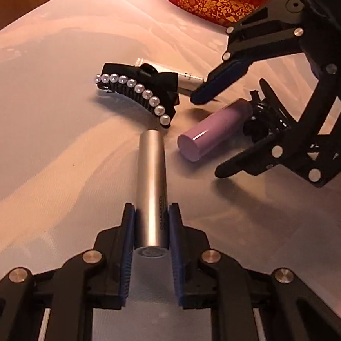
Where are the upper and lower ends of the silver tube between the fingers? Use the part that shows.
<151, 129> and <152, 248>
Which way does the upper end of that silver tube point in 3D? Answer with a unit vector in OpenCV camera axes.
(-0.06, -0.75, 0.66)
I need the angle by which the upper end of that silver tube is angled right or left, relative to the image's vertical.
left by 1 deg
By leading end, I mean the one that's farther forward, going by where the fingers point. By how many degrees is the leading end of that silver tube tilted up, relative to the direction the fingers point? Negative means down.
29
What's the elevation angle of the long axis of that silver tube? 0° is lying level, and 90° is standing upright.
12 deg
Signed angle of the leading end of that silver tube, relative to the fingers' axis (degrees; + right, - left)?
0
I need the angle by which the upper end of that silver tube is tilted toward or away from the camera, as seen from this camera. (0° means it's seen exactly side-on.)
away from the camera by 40 deg
